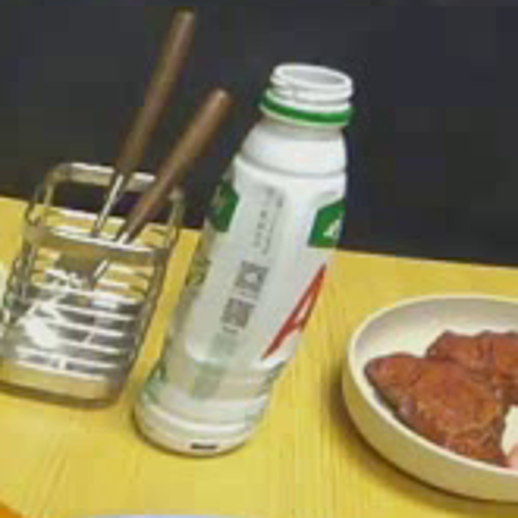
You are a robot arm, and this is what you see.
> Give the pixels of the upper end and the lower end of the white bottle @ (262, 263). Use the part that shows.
(318, 65) and (181, 453)
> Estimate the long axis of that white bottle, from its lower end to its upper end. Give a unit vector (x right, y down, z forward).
[0.25, -0.91, -0.33]
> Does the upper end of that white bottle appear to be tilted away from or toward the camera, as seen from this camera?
toward
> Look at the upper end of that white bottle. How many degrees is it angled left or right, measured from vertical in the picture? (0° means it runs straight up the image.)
19 degrees right
